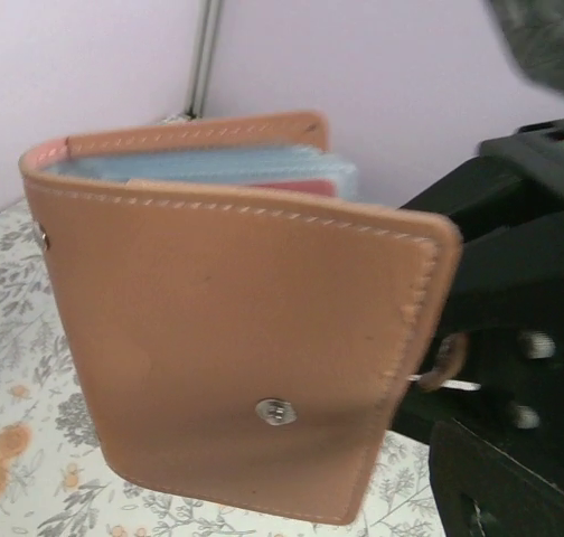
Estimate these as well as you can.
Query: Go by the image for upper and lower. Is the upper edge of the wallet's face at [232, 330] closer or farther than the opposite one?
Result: Closer.
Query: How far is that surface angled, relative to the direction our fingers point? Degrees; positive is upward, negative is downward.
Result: -9
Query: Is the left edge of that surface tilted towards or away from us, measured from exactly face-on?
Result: Away from us.
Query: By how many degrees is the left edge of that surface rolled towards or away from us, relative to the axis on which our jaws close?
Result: Away from us by 18 degrees.
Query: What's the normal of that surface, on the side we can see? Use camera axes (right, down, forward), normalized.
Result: [-0.18, 0.54, -0.82]
